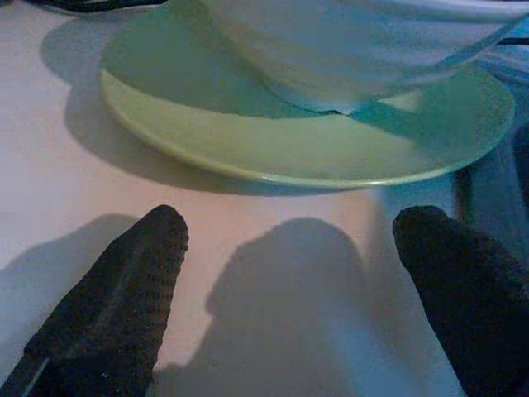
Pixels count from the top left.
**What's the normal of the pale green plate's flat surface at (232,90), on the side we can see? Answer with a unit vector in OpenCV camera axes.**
x=0.13, y=-0.62, z=-0.78

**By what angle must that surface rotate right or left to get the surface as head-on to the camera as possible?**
turn it left by 7°

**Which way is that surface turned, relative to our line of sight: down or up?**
up

